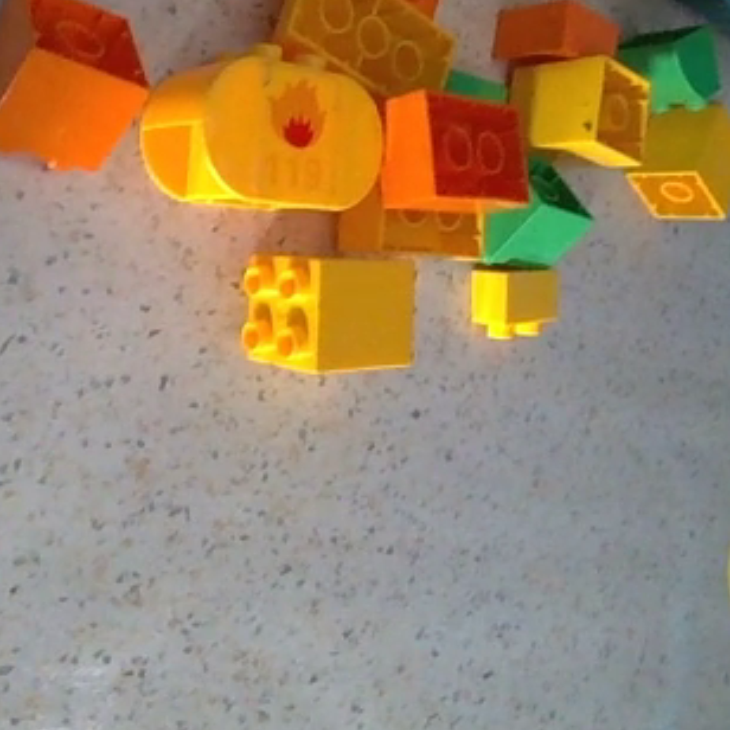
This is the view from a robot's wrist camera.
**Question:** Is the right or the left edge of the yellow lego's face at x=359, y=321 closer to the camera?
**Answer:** left

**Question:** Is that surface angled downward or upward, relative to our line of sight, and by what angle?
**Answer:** down by 7 deg

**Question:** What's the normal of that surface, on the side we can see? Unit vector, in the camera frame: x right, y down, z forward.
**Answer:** x=0.67, y=0.13, z=-0.73

